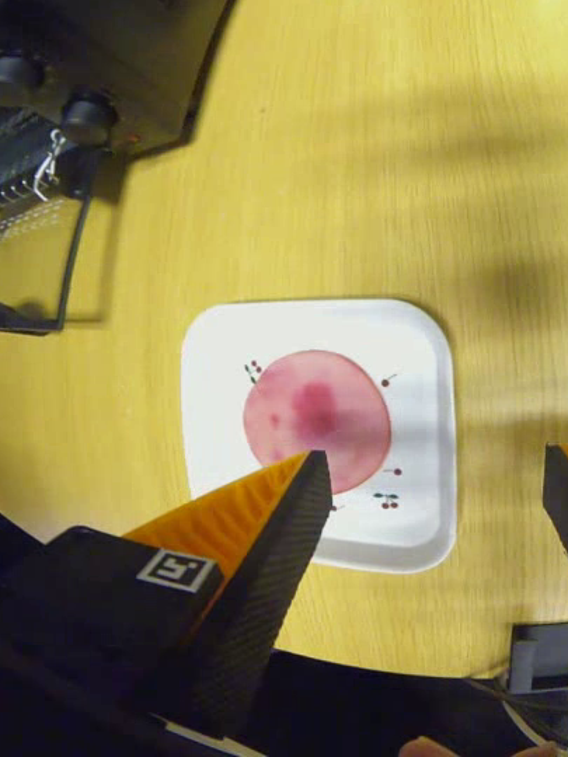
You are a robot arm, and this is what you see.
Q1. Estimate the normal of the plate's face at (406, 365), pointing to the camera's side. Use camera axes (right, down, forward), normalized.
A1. (-0.53, 0.07, -0.85)

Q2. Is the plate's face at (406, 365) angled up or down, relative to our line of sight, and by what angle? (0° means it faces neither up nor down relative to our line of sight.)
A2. 3° down

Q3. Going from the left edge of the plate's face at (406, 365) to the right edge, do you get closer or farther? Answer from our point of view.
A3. closer

